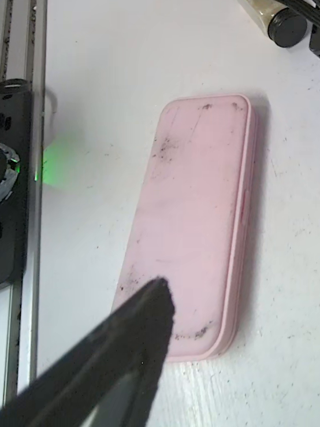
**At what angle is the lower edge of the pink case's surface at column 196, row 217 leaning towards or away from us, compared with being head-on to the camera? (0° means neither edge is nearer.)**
16 degrees towards us

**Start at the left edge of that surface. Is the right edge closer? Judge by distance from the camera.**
yes

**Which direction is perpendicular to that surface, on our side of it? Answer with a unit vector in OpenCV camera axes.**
x=-0.48, y=-0.27, z=-0.84

